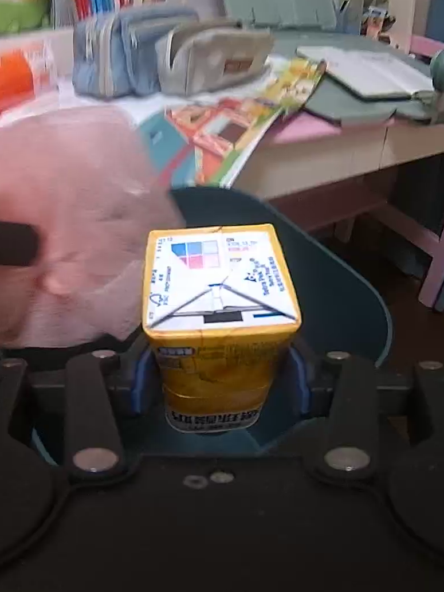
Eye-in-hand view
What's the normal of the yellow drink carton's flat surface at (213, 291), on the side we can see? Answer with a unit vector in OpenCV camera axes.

x=-0.02, y=-0.66, z=-0.75

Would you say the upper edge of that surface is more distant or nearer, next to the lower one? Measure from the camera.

more distant

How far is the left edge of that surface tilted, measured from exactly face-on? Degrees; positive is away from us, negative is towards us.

3

